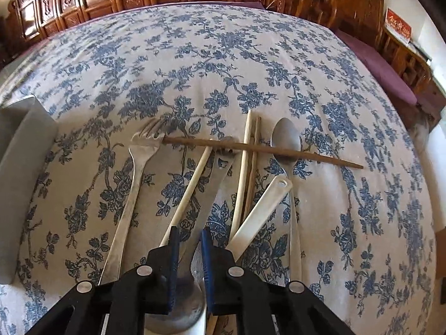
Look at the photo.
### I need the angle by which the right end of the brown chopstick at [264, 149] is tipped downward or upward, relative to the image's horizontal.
Downward by 8°.

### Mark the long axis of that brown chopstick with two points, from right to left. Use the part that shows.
[363, 167] and [162, 139]

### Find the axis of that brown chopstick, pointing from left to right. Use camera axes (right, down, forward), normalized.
(0.99, 0.10, 0.05)

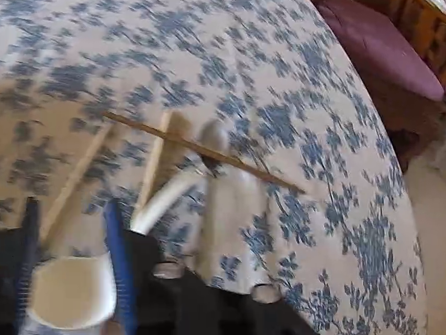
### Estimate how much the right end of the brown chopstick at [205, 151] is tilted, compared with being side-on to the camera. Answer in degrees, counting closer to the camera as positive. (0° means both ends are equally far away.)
-5

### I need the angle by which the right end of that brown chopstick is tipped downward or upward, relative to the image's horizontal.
Downward by 22°.

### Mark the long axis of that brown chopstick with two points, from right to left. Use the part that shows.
[304, 192] and [103, 112]

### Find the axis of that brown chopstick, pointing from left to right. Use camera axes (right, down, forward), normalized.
(0.92, 0.36, 0.15)

